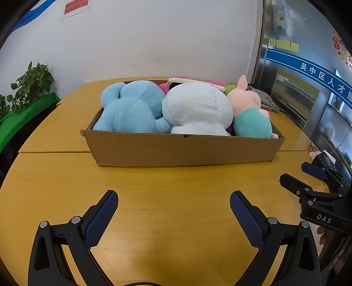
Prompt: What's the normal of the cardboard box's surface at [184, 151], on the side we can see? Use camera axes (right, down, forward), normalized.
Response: [0.13, 0.70, -0.71]

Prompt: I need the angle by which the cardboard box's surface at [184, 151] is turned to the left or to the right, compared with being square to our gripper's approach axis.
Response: right by 8 deg

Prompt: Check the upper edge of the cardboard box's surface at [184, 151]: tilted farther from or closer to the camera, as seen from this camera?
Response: closer

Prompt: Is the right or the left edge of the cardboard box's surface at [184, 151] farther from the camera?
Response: right

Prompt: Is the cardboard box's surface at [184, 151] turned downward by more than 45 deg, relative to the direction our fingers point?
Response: no

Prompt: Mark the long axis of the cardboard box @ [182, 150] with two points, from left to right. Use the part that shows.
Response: [79, 150] and [284, 151]

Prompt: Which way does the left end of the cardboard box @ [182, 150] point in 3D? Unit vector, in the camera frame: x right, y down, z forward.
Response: [-0.98, -0.01, -0.19]

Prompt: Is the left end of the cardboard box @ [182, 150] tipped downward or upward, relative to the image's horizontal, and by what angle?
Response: 0 deg

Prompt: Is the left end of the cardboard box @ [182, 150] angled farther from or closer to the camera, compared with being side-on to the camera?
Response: closer

